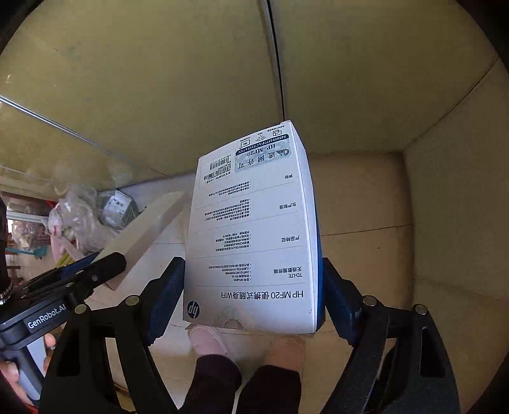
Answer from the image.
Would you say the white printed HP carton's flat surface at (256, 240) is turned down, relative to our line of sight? No.
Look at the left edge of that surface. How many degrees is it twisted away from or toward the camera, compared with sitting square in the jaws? Away by 29°.
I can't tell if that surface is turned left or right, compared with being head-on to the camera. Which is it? Left.
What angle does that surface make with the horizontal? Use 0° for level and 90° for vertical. 25°.
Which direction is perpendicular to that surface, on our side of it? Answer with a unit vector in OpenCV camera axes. x=-0.46, y=-0.34, z=-0.82
